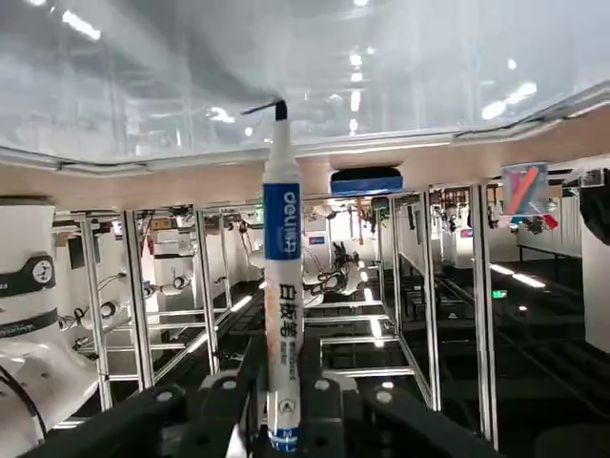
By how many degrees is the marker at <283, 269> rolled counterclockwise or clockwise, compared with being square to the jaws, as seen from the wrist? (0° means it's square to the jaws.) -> 0 deg.
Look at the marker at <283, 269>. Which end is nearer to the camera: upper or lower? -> The upper end.
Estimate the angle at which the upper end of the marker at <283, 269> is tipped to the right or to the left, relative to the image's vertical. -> 1 deg to the left.
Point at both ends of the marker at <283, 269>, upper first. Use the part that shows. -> <281, 100> and <285, 452>
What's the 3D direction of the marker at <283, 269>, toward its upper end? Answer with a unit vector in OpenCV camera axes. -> x=0.00, y=-0.99, z=-0.10
